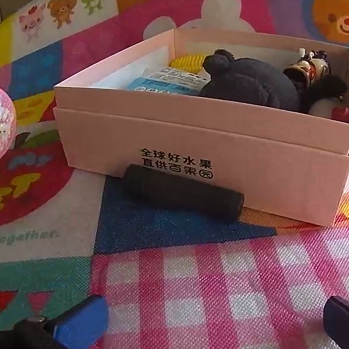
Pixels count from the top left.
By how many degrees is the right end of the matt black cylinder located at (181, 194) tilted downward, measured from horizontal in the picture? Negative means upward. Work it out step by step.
Ends: right (242, 211); left (120, 178)
Result: 15

